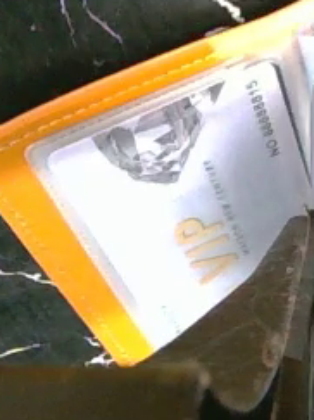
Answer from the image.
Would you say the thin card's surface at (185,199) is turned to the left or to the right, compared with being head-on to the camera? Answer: right
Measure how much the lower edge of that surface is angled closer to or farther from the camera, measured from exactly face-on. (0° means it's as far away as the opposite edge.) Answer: 37° farther
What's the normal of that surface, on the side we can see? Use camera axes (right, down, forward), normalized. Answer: x=0.18, y=0.60, z=-0.78
